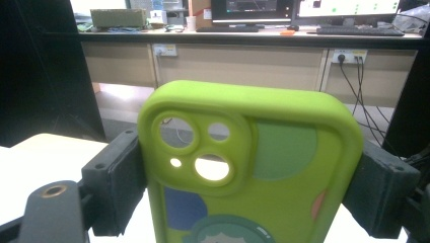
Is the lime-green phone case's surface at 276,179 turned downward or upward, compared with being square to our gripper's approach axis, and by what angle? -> down by 4 deg
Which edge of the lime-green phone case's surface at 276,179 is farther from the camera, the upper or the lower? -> lower
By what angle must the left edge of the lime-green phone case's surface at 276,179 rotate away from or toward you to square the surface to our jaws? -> turn it toward me by 8 deg
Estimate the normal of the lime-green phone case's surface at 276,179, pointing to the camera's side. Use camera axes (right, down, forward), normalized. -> [-0.14, 0.37, -0.92]
